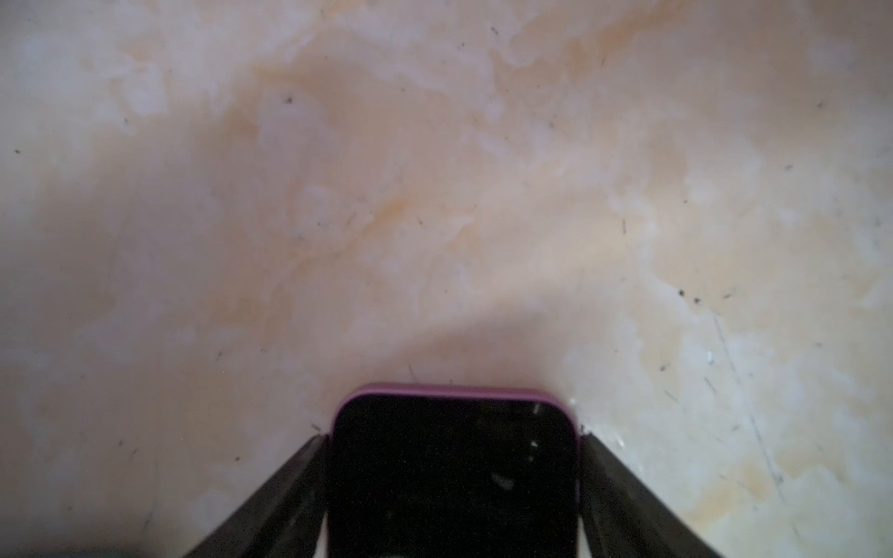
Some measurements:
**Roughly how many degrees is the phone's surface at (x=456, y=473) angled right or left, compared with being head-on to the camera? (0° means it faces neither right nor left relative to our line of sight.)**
0°

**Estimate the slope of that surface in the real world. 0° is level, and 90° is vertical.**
2°

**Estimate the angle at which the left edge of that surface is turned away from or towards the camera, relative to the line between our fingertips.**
2° away from the camera

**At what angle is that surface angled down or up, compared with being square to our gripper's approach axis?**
29° up

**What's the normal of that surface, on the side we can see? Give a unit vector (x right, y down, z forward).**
x=-0.03, y=-0.03, z=-1.00

